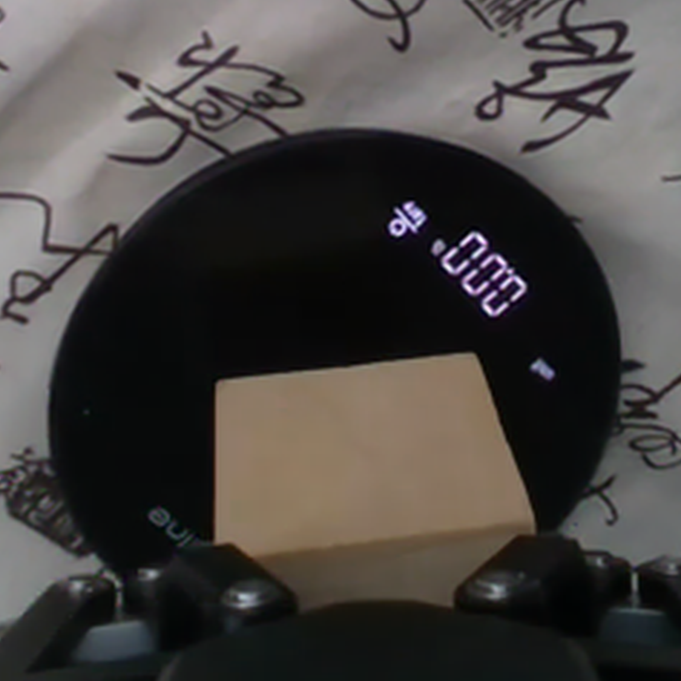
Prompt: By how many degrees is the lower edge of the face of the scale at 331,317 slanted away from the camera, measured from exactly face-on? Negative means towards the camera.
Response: 26

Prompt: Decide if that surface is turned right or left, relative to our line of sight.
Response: Right

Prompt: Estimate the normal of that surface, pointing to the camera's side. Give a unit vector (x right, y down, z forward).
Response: x=0.16, y=0.45, z=-0.88

